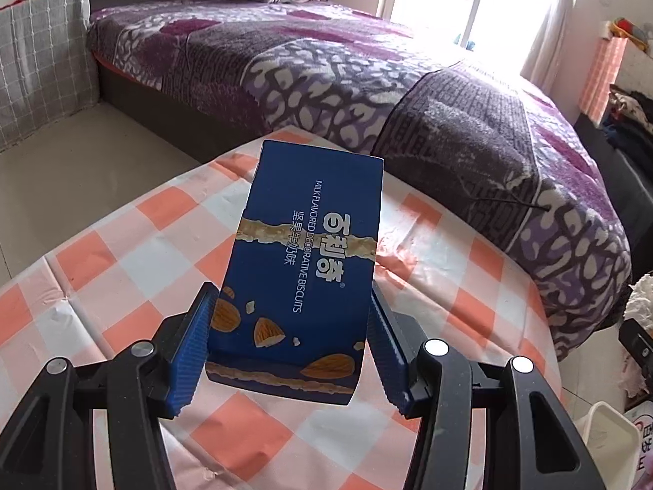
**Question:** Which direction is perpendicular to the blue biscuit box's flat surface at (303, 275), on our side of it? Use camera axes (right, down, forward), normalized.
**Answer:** x=0.11, y=-0.34, z=-0.93

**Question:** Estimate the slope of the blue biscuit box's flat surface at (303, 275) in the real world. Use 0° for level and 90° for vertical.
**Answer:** 20°

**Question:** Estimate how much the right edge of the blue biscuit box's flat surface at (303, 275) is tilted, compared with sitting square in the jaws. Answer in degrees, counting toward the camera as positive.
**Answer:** 1

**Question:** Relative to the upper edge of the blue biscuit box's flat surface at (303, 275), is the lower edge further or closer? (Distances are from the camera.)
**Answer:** Closer

